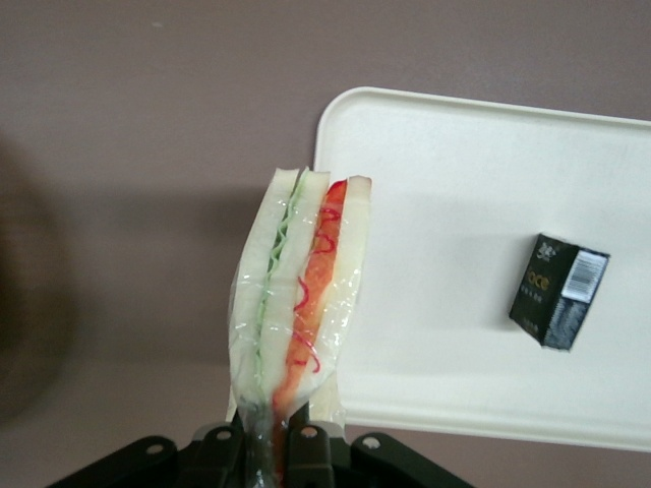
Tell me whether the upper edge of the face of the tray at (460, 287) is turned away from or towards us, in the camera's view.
towards us
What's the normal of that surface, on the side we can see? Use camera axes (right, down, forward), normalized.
x=-0.01, y=0.19, z=-0.98
